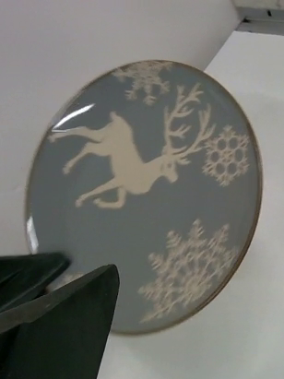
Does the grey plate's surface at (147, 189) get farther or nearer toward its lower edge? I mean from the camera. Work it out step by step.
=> Normal (right, down, forward): x=-0.69, y=-0.13, z=-0.71
Result: Nearer.
